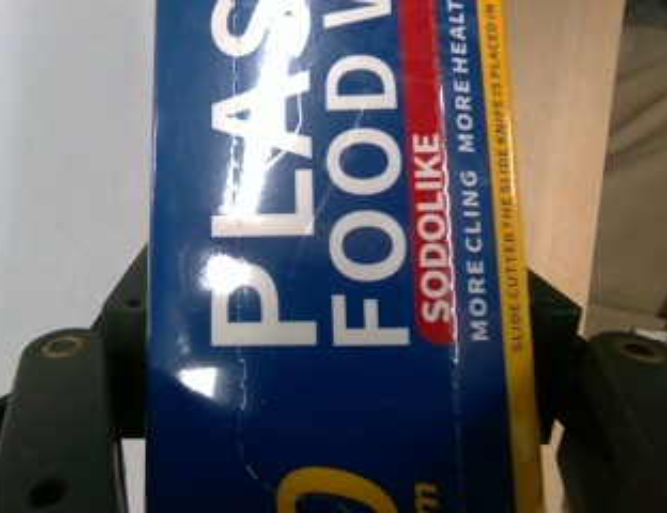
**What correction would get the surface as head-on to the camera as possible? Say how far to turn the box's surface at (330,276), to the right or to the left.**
Turn it left by 2 deg

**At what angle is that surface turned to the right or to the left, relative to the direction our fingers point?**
Left by 6 deg

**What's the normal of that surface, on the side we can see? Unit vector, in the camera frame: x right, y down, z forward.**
x=0.05, y=-0.16, z=-0.99

